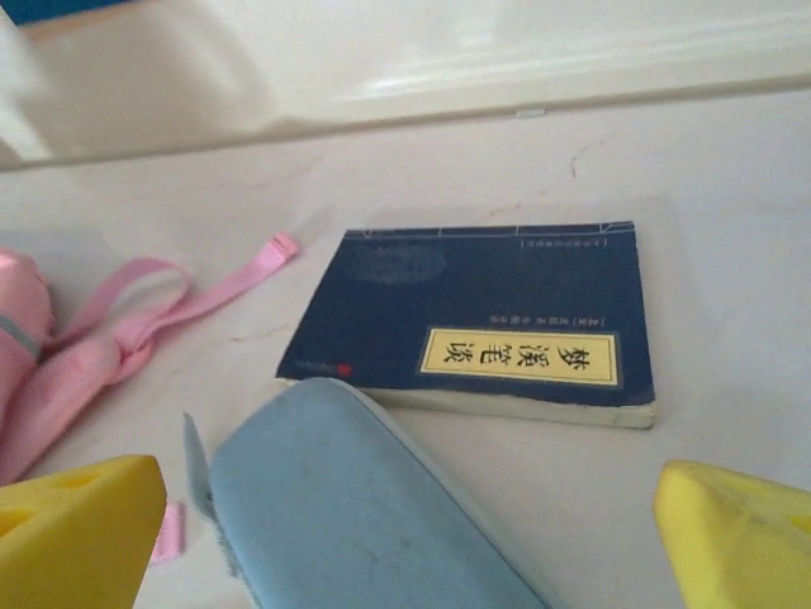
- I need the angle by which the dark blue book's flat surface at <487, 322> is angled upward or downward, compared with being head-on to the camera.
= Up by 42 degrees
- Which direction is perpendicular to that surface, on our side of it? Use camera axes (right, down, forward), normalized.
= (-0.20, -0.69, -0.69)
